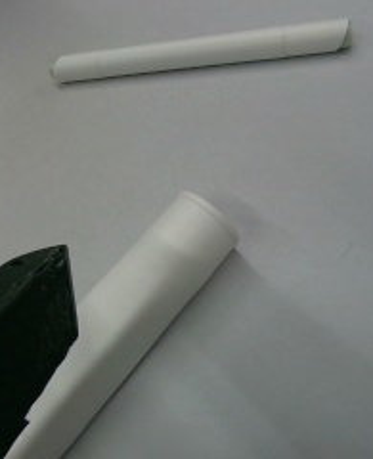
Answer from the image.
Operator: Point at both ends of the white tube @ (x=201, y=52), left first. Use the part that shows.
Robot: (x=51, y=71) and (x=349, y=34)
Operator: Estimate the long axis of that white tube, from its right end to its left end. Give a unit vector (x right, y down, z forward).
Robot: [-0.94, 0.02, 0.35]
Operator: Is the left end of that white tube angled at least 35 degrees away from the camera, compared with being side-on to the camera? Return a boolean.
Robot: false
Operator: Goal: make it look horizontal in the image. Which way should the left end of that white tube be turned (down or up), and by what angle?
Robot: turn it 7 degrees up
